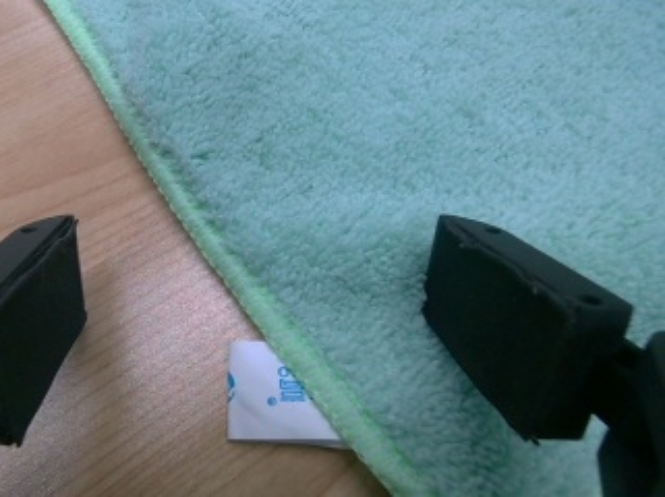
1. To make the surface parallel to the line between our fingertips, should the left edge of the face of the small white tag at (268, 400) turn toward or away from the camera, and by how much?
Turn it toward the camera by 3 degrees.
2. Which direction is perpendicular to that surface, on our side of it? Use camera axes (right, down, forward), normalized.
(0.16, -0.39, -0.91)
